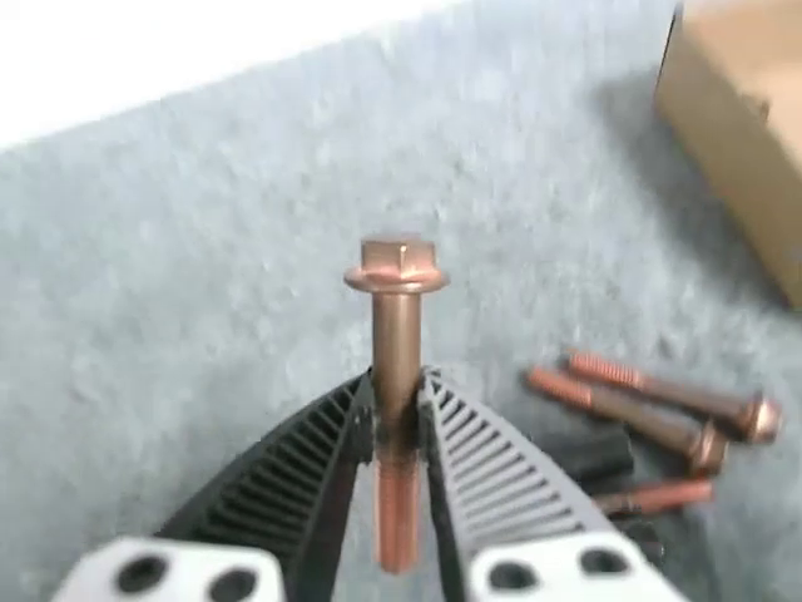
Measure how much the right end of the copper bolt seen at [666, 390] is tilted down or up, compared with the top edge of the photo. 18° down
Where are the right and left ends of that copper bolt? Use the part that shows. [779, 427] and [568, 358]
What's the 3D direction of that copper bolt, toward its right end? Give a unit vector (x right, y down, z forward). x=0.87, y=0.28, z=-0.40
